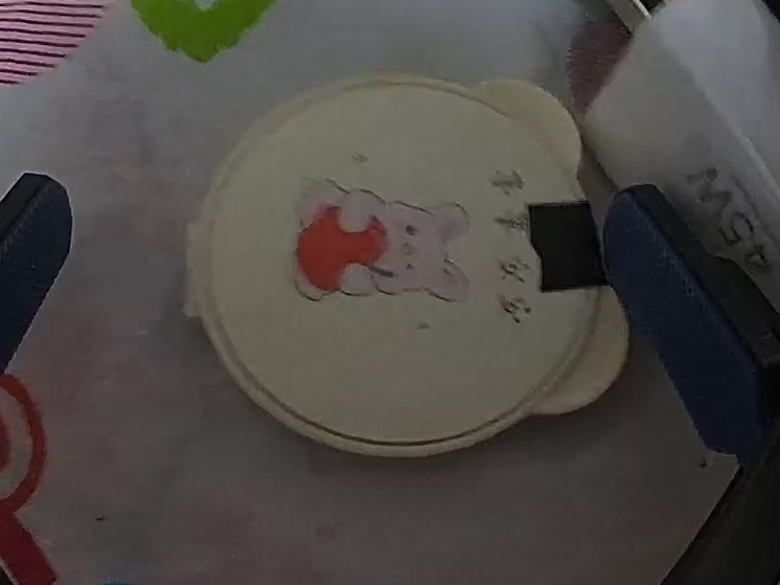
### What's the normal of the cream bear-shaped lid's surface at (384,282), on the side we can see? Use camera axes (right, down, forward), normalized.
x=0.08, y=-0.20, z=-0.98

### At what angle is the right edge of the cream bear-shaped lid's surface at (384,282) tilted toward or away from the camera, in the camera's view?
4° away

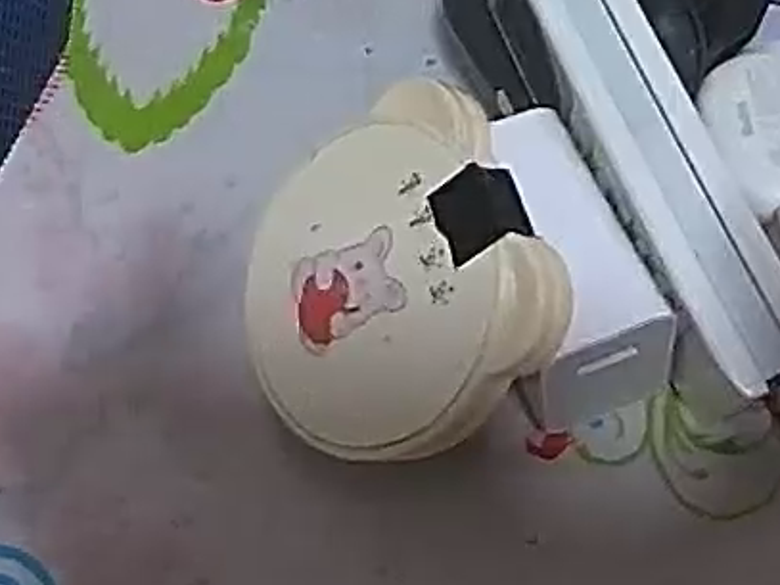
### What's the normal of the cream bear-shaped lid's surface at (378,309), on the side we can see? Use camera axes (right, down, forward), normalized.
x=-0.69, y=-0.11, z=-0.72

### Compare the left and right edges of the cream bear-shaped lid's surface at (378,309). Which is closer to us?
right

